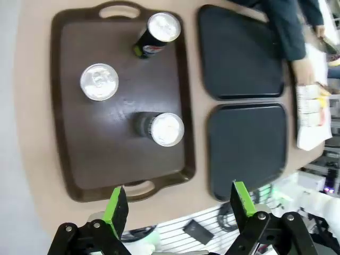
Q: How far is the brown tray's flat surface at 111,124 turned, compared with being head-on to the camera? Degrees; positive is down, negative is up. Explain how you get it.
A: Normal (right, down, forward): (0.37, 0.08, -0.92)
Result: 4
